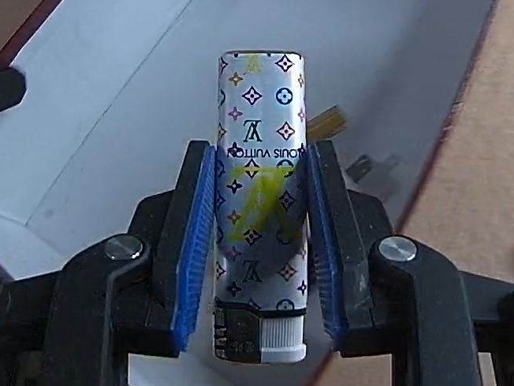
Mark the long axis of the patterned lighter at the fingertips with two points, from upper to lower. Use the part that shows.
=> (262,50) and (258,362)
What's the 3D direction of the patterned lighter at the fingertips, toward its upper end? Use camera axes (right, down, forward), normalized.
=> x=0.01, y=-1.00, z=0.06
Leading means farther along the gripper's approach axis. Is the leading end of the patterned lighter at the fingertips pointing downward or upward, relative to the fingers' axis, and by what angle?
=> 52 degrees up
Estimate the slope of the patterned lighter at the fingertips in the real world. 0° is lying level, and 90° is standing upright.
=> 11 degrees
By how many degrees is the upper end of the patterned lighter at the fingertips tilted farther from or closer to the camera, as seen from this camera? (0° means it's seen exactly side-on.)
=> 2 degrees farther
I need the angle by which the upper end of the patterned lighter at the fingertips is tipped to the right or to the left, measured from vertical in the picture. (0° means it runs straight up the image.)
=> 1 degree right
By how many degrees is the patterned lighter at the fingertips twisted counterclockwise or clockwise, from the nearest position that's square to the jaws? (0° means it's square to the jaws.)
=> 1 degree CW
